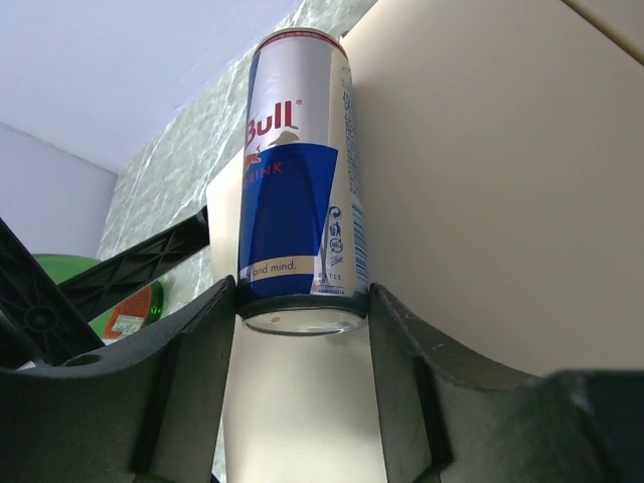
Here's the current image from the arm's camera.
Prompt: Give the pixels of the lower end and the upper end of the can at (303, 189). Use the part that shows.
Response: (303, 334) and (302, 28)

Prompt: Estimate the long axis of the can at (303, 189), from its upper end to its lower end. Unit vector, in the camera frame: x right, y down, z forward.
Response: [0.02, 0.92, -0.39]

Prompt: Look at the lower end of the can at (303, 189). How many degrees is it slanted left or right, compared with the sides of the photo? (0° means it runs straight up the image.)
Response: 0°.

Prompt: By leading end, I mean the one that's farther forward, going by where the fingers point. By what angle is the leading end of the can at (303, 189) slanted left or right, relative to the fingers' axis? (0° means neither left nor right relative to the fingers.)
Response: 2° left.

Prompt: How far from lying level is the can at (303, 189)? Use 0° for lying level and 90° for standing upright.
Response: 2°.

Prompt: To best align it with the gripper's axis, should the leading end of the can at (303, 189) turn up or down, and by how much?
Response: Turn it 17° down.

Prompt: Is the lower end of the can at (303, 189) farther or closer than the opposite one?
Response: Closer.

